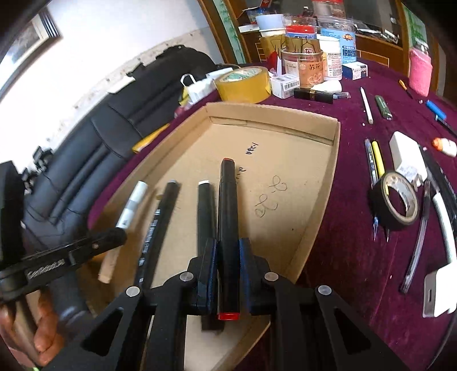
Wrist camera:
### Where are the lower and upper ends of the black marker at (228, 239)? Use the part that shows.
(228, 320) and (227, 158)

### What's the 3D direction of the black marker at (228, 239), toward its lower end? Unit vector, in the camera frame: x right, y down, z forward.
(0.01, 0.69, -0.73)

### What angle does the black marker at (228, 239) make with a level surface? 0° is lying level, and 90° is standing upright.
9°

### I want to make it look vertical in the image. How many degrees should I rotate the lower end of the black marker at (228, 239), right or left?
Turn it 1° left

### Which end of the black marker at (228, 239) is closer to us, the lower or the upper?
The lower end

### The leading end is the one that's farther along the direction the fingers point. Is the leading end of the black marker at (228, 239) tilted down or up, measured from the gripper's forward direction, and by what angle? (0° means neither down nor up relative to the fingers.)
32° up

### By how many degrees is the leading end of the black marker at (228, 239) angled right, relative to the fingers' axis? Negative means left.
0

